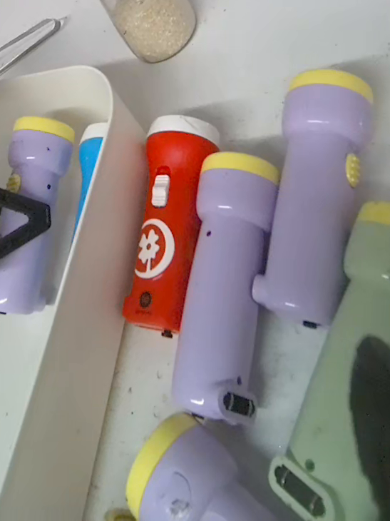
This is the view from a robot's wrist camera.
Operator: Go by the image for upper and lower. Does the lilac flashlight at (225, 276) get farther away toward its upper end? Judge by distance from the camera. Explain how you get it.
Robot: Ends: upper (241, 153); lower (207, 418)
Axis, lower to upper (right, down, forward): x=0.19, y=-0.96, z=0.18
Result: Yes
